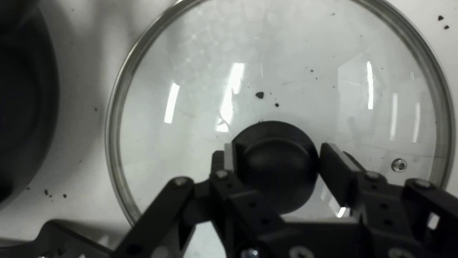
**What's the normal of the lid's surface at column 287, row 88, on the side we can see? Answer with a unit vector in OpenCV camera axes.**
[-0.09, 0.20, -0.98]

